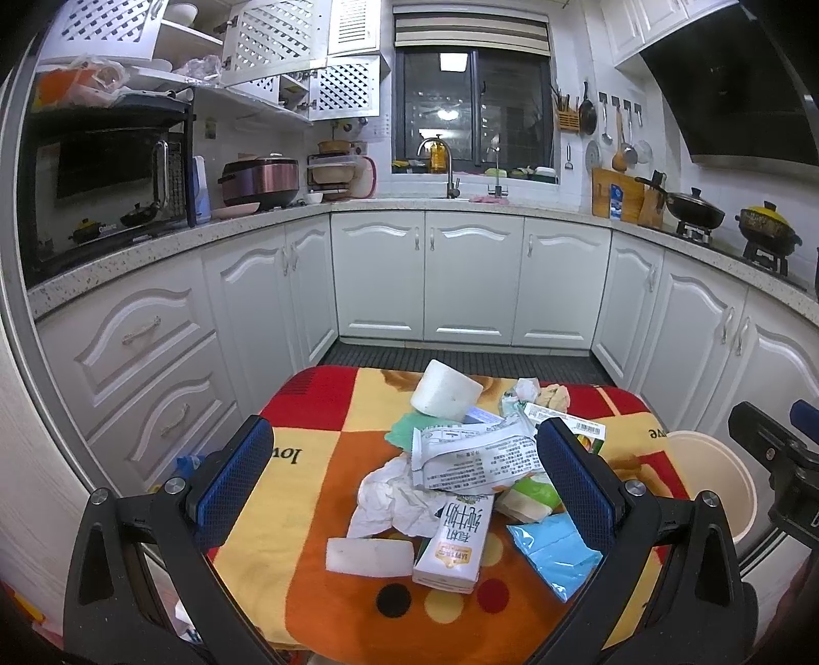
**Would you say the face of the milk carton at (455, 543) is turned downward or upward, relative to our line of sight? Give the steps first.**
Normal (right, down, forward): [-0.04, -0.90, -0.44]
Result: up

